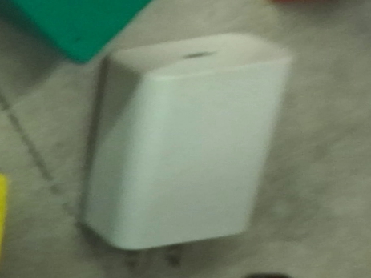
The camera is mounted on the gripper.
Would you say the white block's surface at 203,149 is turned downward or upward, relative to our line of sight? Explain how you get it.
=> Normal (right, down, forward): [0.53, 0.39, -0.75]
Result: downward
